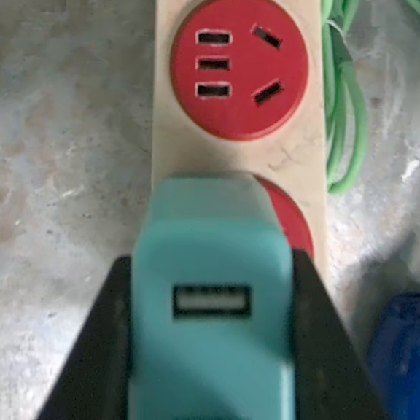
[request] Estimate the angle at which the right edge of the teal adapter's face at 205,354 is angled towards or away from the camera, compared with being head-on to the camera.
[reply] 3° away from the camera
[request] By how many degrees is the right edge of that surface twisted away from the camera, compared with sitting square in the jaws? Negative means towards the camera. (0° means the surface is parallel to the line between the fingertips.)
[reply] 3
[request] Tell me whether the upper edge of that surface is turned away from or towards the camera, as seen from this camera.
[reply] towards the camera
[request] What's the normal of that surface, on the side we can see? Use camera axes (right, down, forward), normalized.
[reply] (0.05, 0.16, -0.99)
